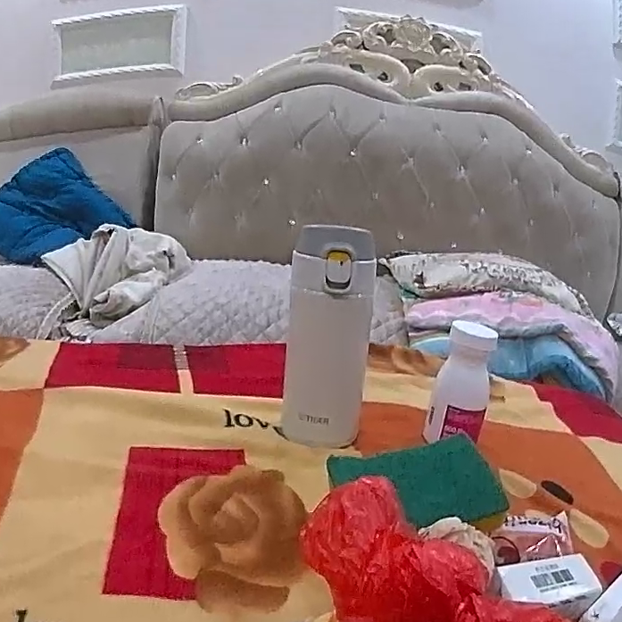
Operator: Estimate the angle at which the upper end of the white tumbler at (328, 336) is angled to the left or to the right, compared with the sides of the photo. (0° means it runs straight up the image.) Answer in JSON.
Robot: {"direction": "right", "degrees": 4}
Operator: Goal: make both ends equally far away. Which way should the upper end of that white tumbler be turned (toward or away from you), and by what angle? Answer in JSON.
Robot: {"turn": "away", "degrees": 20}
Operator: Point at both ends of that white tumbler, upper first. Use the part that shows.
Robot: (334, 226) and (319, 446)
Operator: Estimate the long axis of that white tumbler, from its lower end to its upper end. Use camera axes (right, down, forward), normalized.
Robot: (0.06, -0.95, -0.29)
